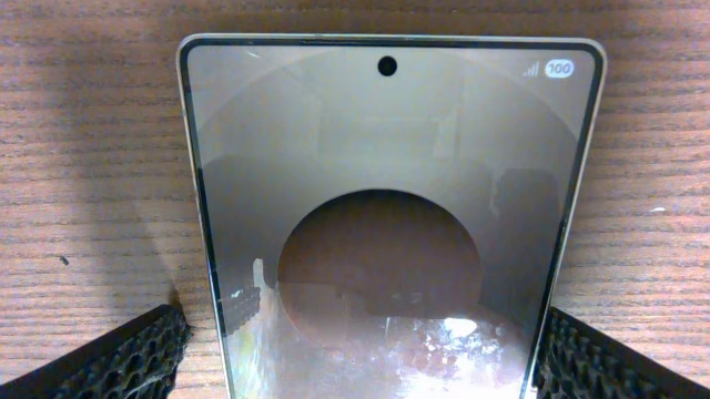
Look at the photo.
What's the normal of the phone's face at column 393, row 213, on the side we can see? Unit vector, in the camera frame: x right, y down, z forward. x=-0.01, y=0.40, z=-0.92
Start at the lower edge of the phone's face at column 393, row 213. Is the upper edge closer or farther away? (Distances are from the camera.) Closer.
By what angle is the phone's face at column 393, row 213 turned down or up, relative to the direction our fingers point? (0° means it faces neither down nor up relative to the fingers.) 3 deg up.
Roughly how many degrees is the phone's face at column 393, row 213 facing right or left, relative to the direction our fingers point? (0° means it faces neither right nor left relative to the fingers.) 0 deg.
